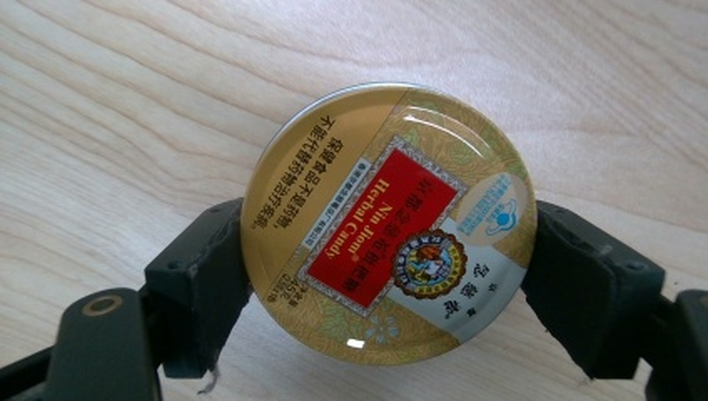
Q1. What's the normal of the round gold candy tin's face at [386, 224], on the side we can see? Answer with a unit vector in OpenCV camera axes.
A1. (-0.01, 0.21, -0.98)

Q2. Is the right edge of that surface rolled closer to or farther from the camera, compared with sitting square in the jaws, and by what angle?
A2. 1 deg closer.

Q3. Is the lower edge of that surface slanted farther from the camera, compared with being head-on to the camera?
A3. Yes.

